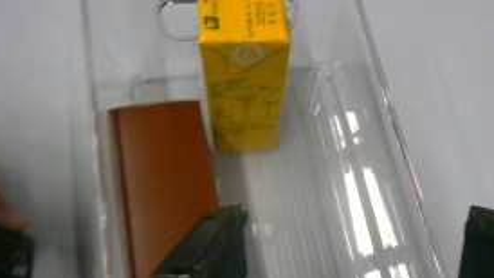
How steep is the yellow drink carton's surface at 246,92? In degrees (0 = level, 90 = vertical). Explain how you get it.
Normal (right, down, forward): [0.09, 0.87, -0.48]
Up: [0.02, -0.48, -0.88]
Result: 89°

